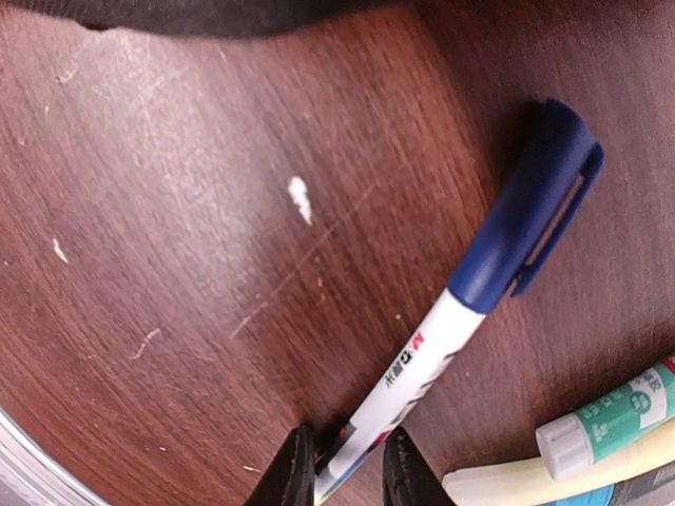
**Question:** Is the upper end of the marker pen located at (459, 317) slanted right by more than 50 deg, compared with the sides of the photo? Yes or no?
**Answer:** No

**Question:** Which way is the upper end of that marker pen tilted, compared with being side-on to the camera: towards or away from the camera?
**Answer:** Towards

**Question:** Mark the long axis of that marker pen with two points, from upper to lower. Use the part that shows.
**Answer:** (586, 118) and (302, 492)

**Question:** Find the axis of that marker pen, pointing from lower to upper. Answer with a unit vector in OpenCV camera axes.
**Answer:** (0.45, -0.81, -0.37)

